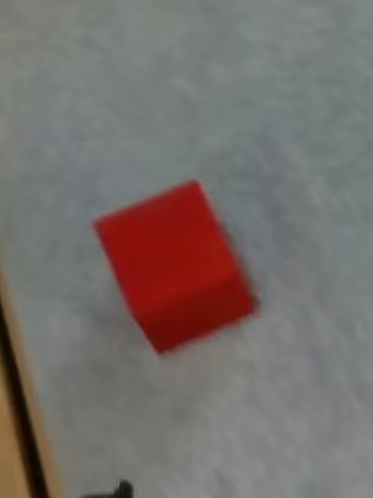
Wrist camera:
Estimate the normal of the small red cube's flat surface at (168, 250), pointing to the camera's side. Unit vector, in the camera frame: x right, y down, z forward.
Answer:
x=-0.18, y=-0.42, z=-0.89
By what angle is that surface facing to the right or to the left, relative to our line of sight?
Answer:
To the left by 12°.
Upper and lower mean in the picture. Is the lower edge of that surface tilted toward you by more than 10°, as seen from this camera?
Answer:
Yes.
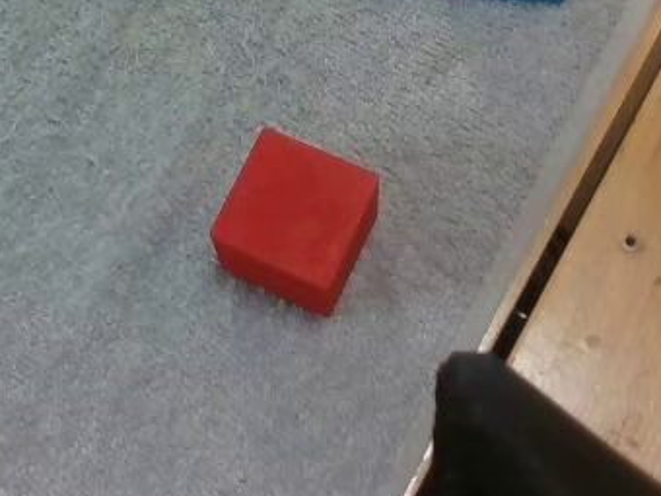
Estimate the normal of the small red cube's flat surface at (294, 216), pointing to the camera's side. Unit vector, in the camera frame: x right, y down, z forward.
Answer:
x=-0.03, y=-0.27, z=-0.96
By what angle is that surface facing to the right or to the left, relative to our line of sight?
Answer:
To the left by 3°.
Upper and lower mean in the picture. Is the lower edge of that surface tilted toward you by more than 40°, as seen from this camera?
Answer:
No.
